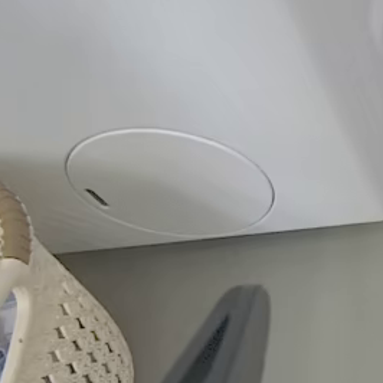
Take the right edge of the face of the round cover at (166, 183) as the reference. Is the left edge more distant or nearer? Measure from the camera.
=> more distant
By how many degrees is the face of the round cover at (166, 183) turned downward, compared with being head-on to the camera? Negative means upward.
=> 59
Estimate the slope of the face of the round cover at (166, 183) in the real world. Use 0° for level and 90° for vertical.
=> 90 degrees
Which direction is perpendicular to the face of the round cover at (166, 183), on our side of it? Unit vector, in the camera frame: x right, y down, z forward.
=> (-0.15, 0.86, -0.50)
